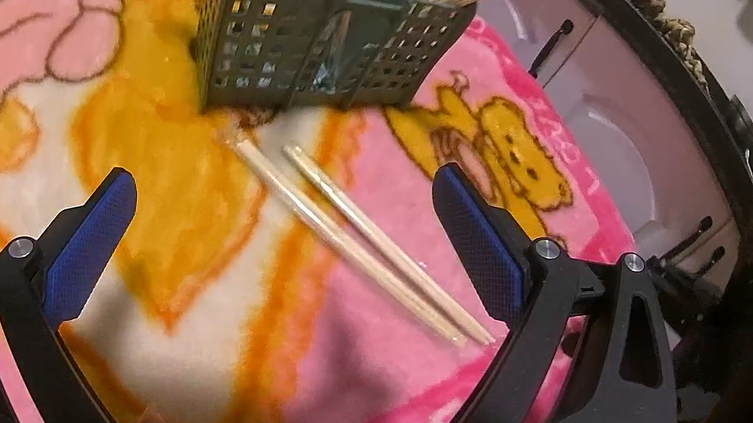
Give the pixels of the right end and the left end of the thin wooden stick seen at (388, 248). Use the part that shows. (490, 345) and (286, 144)
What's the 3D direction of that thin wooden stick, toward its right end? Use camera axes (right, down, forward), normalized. (0.70, 0.71, 0.04)
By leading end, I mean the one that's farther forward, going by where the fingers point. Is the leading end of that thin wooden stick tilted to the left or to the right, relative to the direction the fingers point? left
